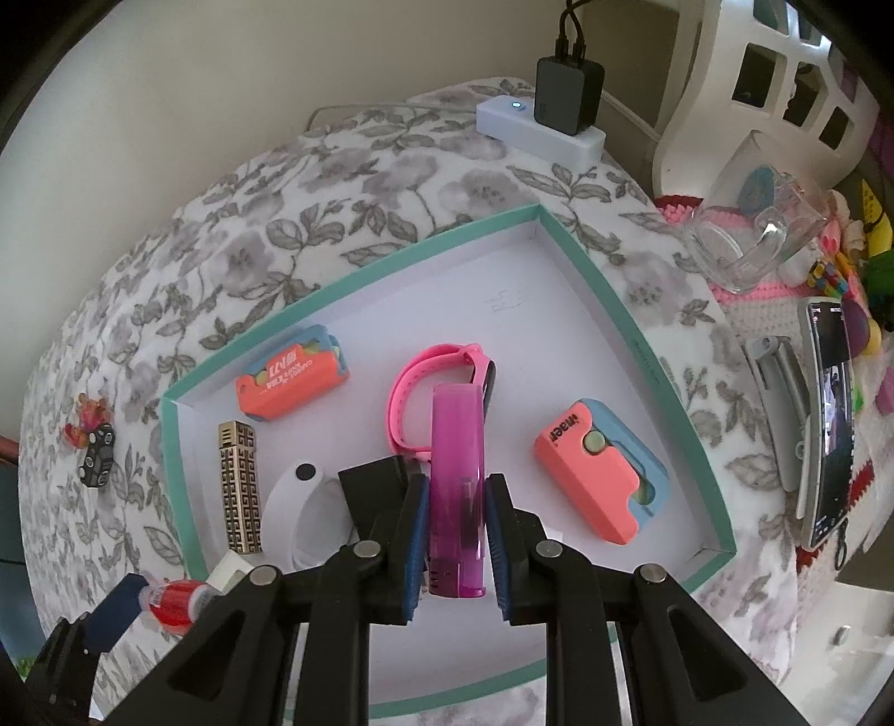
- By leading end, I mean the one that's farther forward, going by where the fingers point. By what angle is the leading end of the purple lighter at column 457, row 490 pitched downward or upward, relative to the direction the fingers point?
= up by 56°
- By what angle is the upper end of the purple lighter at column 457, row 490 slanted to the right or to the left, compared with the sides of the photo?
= right by 1°
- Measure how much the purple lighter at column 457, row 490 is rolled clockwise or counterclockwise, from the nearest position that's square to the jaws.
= CW by 1°
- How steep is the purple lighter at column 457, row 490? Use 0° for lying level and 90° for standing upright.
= 2°
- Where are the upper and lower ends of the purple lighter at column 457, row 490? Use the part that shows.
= column 459, row 383 and column 456, row 597
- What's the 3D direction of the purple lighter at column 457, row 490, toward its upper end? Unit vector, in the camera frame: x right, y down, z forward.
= (0.02, -0.91, 0.41)
